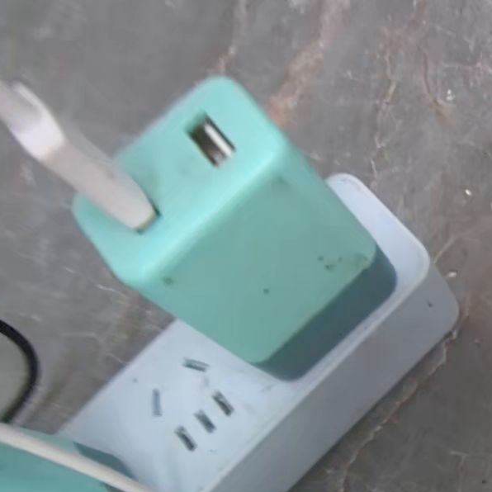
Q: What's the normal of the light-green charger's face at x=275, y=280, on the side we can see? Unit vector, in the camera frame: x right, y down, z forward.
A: (0.38, 0.51, -0.77)
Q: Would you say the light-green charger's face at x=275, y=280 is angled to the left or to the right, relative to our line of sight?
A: Right.
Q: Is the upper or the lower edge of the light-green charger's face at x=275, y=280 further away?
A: Lower.
